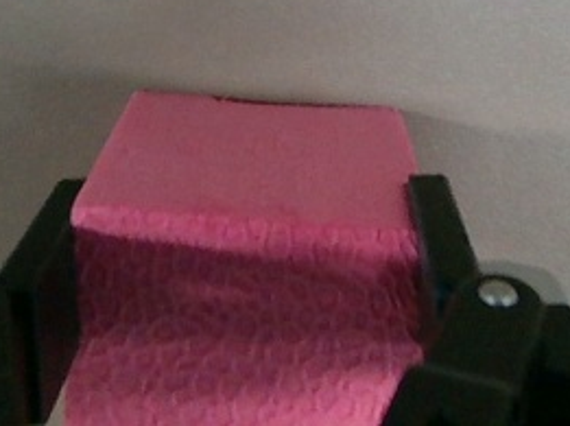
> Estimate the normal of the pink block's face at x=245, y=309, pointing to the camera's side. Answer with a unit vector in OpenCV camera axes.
[-0.03, 0.37, -0.93]
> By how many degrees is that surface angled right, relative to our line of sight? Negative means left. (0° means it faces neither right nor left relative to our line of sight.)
-5
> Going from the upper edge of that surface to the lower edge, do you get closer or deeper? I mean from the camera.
Deeper.
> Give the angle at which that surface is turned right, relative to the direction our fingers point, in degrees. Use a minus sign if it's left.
-1
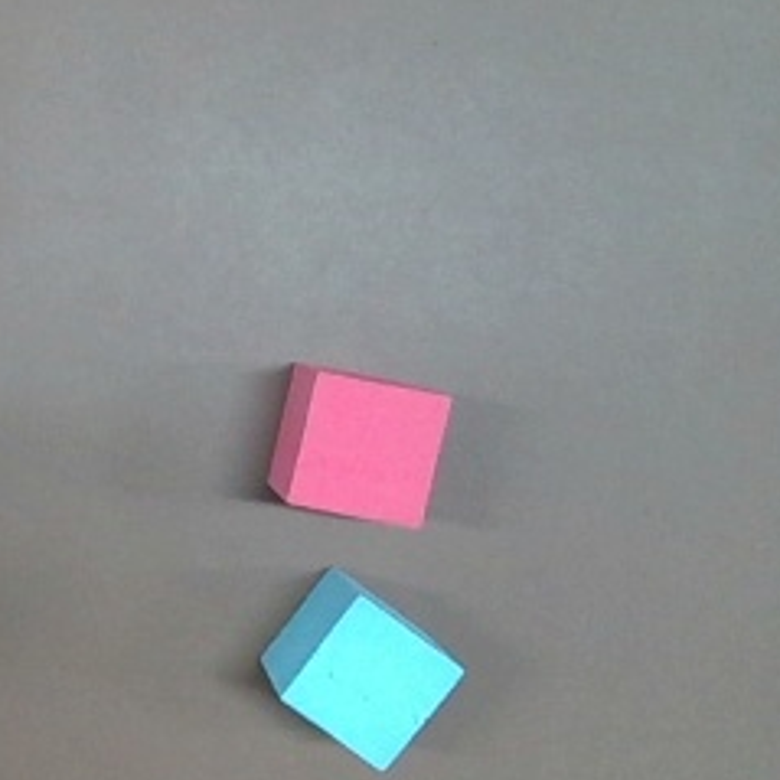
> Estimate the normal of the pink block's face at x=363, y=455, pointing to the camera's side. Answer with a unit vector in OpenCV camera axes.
[0.21, 0.07, -0.98]
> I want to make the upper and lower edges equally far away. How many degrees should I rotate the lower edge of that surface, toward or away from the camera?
Turn it toward the camera by 7 degrees.
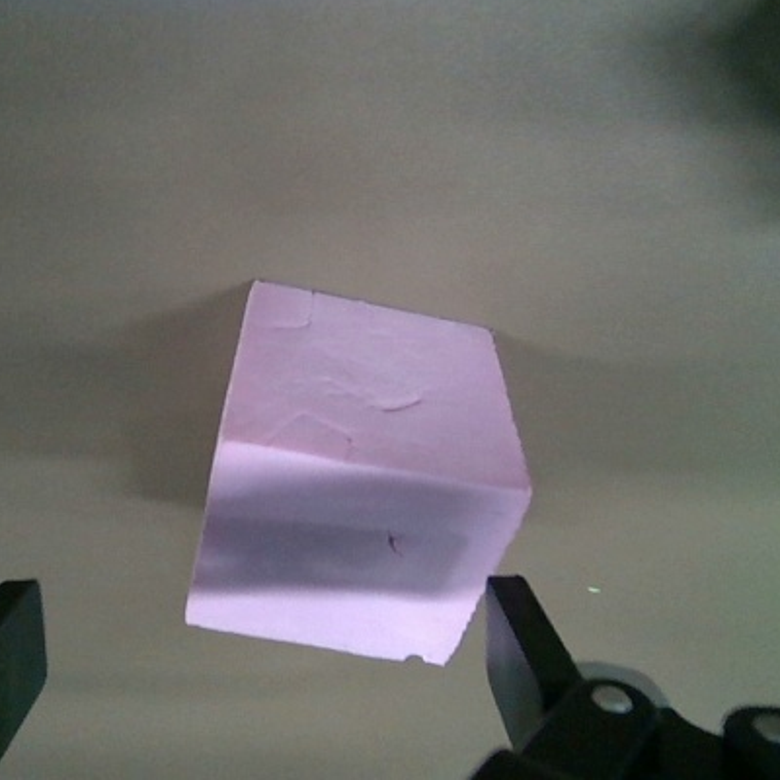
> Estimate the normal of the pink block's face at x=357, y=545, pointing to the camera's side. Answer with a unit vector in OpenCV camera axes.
[0.06, 0.59, -0.81]
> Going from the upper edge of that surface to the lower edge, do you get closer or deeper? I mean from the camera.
Deeper.
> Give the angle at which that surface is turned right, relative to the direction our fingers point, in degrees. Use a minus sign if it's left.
-2
